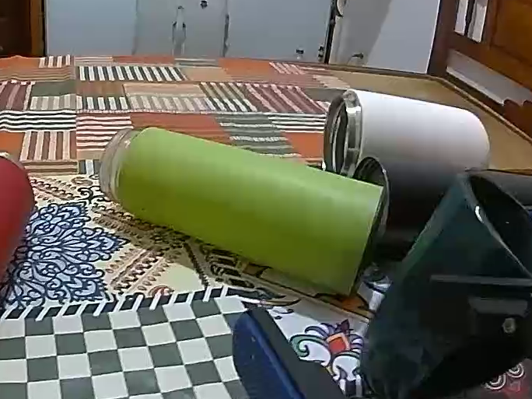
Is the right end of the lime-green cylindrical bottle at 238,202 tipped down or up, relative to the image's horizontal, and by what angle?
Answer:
down by 20 degrees
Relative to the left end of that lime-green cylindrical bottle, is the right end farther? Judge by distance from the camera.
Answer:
no
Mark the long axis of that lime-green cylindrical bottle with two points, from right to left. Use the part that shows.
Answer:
369,252 and 103,154
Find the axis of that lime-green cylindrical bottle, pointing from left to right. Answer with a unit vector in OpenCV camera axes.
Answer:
[0.91, 0.32, -0.24]
